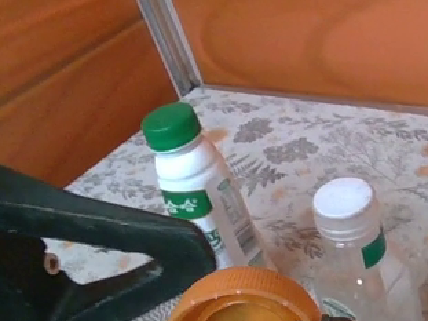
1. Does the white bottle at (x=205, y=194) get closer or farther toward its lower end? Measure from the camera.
farther
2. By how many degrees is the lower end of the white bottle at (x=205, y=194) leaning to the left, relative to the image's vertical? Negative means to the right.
-32
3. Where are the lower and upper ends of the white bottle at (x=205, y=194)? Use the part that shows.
(x=255, y=276) and (x=154, y=111)
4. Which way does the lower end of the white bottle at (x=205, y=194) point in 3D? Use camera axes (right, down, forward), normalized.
[0.46, 0.80, 0.39]
